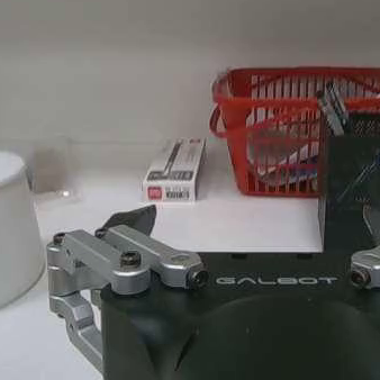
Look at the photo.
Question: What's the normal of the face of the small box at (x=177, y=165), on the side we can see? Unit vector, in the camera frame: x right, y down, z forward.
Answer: [-0.06, -0.90, -0.43]

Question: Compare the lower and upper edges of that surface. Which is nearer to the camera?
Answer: The lower edge

